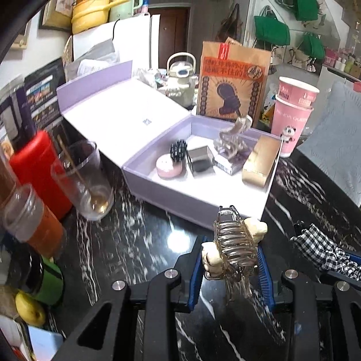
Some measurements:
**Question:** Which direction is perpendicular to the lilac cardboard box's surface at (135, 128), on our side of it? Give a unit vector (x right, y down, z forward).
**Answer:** [0.26, -0.52, -0.82]

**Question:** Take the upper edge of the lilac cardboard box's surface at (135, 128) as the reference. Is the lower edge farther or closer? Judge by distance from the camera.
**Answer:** Closer

